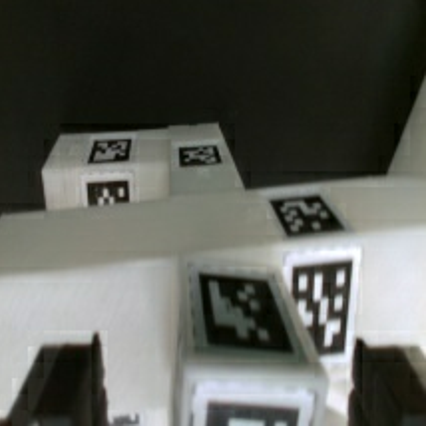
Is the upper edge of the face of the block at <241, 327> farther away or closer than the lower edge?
Farther away.
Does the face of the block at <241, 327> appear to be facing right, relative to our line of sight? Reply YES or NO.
YES
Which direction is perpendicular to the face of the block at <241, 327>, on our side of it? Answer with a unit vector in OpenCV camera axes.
(0.16, -0.93, -0.33)
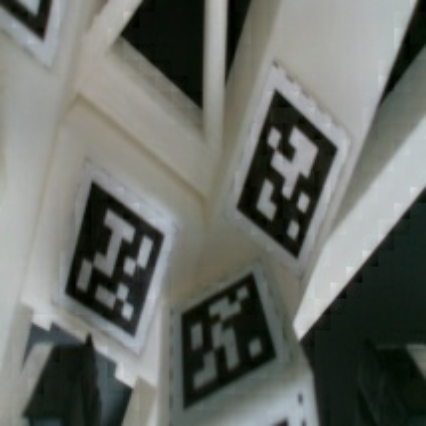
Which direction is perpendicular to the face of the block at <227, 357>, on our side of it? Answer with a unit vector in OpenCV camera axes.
(-0.31, -0.86, -0.40)
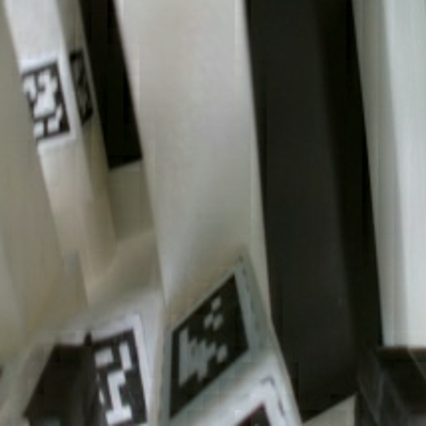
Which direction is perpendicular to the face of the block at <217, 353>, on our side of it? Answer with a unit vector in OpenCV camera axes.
(-0.47, -0.81, -0.34)
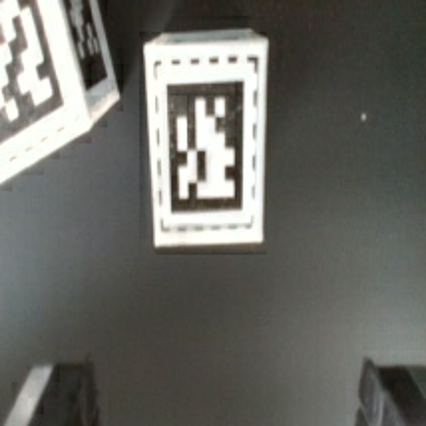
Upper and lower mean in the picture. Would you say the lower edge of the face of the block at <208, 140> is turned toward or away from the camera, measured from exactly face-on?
Away.
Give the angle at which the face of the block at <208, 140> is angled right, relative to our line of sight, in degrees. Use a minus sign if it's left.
1
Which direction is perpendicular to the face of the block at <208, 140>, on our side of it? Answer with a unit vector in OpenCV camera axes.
(0.03, 0.32, -0.95)
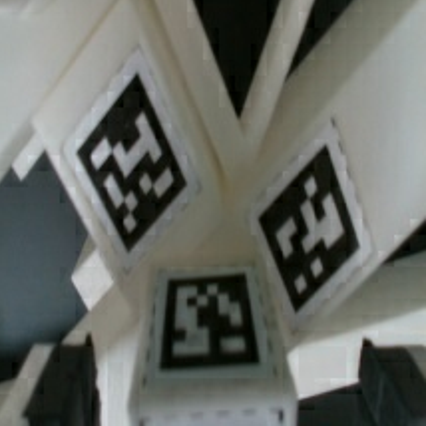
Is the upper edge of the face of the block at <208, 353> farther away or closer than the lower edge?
Farther away.
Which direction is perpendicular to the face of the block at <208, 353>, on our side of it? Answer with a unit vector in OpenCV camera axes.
(-0.05, -0.91, -0.41)
